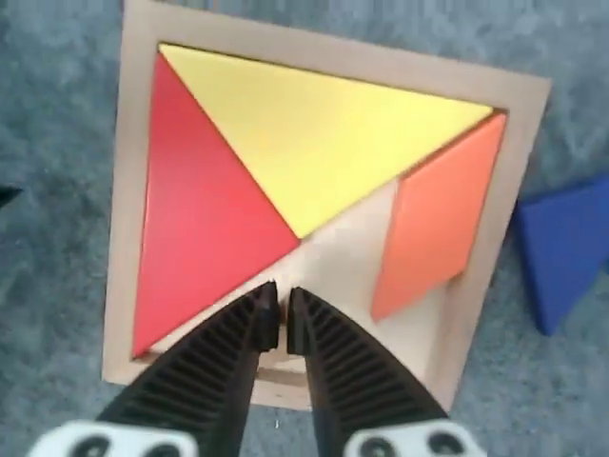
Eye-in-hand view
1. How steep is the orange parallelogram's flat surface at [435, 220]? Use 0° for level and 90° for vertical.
2 degrees.
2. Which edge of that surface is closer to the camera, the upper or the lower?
Upper.
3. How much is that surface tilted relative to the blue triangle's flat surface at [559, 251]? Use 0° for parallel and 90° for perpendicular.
2 degrees.
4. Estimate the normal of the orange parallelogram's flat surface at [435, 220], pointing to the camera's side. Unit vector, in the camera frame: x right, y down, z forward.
(0.00, 0.28, -0.96)
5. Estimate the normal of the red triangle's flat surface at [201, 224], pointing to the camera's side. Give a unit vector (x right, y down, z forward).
(0.00, 0.27, -0.96)
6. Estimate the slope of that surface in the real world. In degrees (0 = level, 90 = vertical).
1 degree.
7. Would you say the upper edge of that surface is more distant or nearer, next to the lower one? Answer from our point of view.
Nearer.
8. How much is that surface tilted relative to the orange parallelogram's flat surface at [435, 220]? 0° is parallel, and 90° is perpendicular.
1 degree.
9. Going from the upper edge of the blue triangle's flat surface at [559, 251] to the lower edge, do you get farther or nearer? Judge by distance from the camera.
Farther.
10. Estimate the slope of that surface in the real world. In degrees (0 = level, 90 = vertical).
1 degree.
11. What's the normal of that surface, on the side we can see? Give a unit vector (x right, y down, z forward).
(0.01, 0.25, -0.97)
